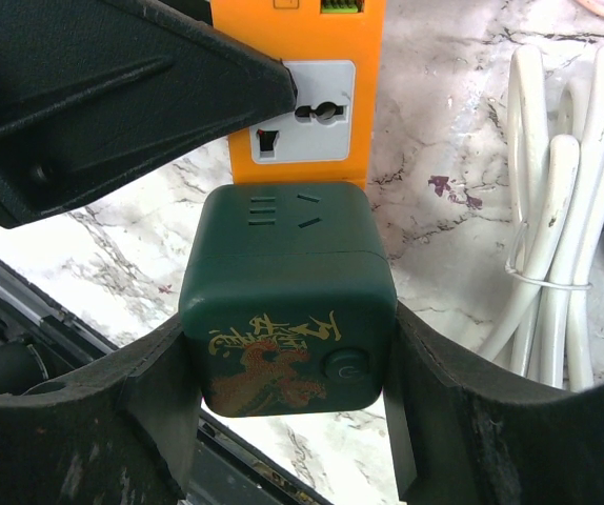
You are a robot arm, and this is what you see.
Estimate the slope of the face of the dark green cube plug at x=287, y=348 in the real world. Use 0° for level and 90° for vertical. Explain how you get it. Normal (right, down, forward): (0.01, 0.55, -0.84)
Up: (-0.50, 0.22, -0.84)
Result: 35°
